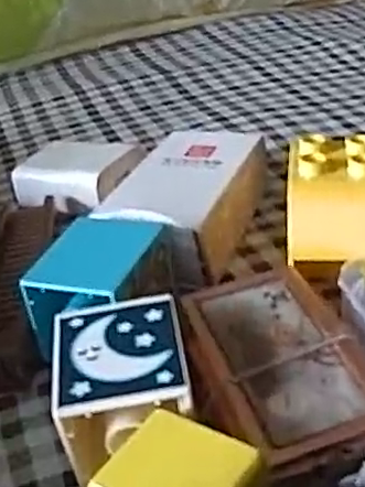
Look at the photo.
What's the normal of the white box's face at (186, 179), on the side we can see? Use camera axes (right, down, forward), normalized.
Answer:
[-0.09, -0.84, -0.53]
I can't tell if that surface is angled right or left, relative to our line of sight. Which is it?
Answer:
left
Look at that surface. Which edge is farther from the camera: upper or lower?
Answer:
upper
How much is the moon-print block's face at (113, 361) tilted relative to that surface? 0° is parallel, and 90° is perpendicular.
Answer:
3 degrees
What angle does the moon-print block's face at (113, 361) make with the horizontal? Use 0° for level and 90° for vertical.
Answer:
2 degrees
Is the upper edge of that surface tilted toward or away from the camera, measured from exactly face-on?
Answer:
away
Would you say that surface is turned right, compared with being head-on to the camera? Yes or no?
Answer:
no
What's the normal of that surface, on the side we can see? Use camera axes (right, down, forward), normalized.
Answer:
[-0.13, -0.83, -0.54]
